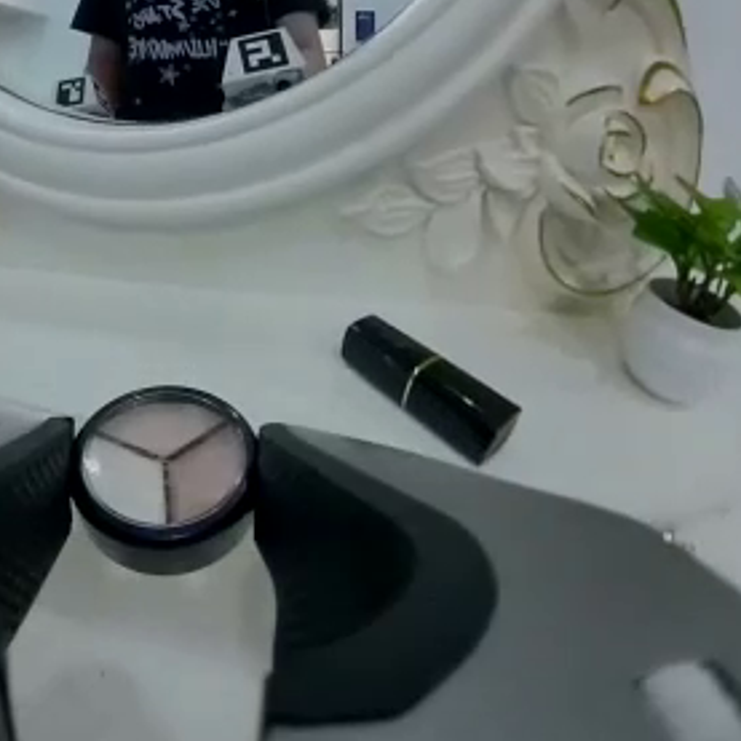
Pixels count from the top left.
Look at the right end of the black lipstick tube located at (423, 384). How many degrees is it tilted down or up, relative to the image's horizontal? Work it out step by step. Ends: right (504, 442); left (346, 329)
Result: down by 36°
